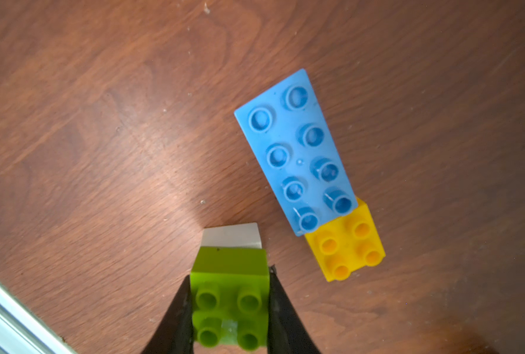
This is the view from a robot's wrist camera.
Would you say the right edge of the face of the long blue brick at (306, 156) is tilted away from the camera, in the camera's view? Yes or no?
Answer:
Yes.
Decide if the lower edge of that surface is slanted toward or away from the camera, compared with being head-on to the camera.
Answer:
Away from the camera.
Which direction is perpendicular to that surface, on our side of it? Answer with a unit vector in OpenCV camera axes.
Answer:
(0.12, 0.31, -0.94)
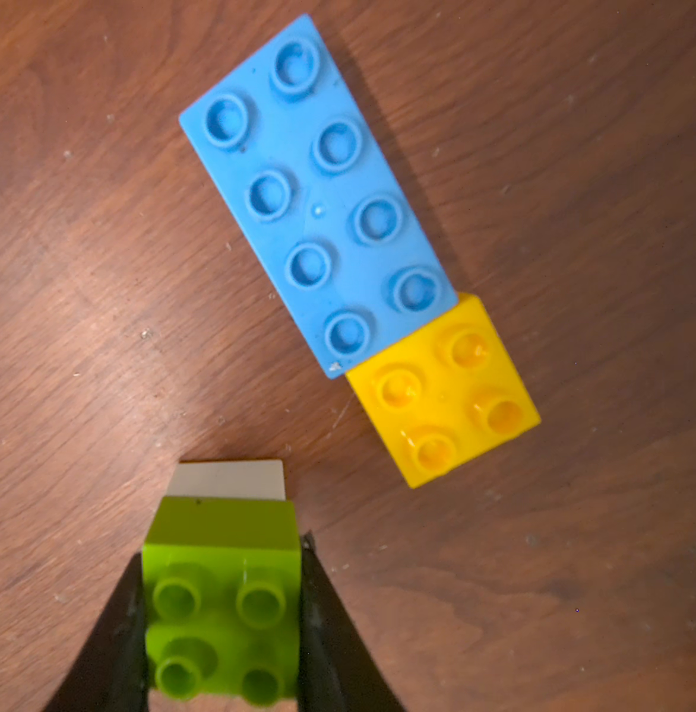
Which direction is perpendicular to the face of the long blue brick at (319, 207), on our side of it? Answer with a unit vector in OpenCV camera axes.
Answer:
(0.18, 0.20, -0.96)
